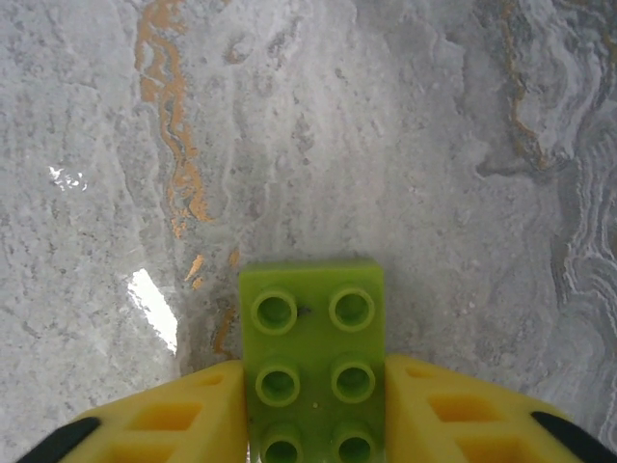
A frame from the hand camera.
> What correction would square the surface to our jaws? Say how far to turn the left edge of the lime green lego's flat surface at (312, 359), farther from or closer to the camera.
Turn it farther from the camera by 2 degrees.
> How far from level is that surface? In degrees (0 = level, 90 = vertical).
1 degree.
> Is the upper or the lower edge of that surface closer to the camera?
Upper.
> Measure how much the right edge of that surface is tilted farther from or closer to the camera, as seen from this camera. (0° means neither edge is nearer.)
Farther by 2 degrees.
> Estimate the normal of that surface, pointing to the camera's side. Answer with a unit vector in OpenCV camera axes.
x=0.02, y=0.11, z=-0.99
